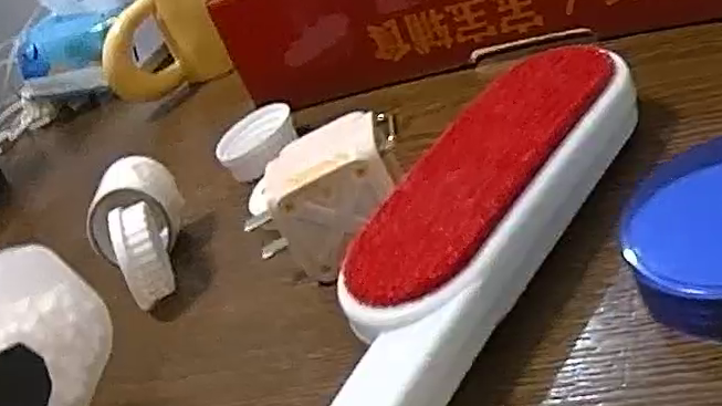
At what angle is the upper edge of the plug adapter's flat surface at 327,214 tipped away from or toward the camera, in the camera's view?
toward by 31°

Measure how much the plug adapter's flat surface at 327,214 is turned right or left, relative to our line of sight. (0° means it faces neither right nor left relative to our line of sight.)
left by 2°

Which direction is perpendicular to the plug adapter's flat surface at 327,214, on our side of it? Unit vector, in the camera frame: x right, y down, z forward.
x=0.01, y=0.51, z=-0.86

